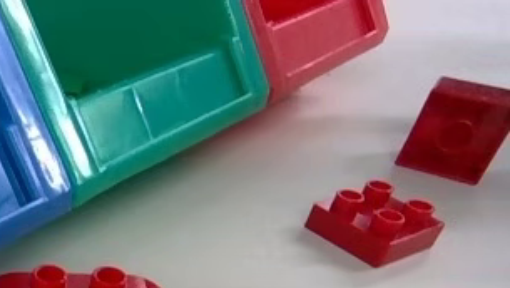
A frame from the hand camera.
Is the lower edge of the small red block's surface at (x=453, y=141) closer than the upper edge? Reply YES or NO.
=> NO
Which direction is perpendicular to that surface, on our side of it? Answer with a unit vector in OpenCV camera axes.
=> x=-0.32, y=0.15, z=-0.94
